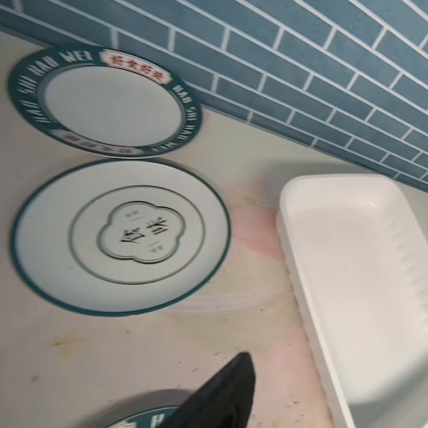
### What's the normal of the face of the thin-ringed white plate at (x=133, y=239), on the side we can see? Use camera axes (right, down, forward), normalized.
x=0.15, y=-0.48, z=-0.87

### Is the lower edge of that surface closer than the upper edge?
yes

